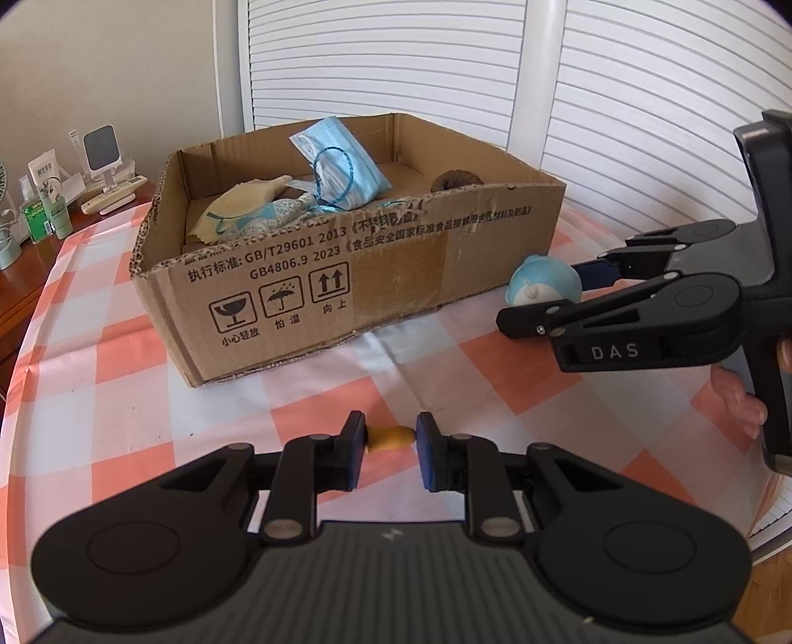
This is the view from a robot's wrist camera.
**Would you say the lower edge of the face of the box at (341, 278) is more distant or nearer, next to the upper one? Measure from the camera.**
more distant

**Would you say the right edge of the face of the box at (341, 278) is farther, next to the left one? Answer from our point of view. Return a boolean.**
true

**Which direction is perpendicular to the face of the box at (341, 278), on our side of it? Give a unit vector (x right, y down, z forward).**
(0.46, 0.62, -0.63)

